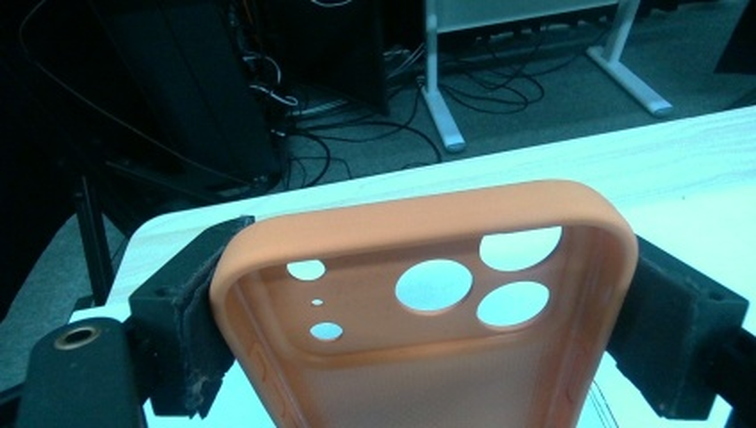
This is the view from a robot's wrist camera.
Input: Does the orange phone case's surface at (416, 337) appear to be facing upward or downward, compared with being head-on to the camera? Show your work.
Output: Normal (right, down, forward): [0.03, 0.51, -0.86]
Result: Down.
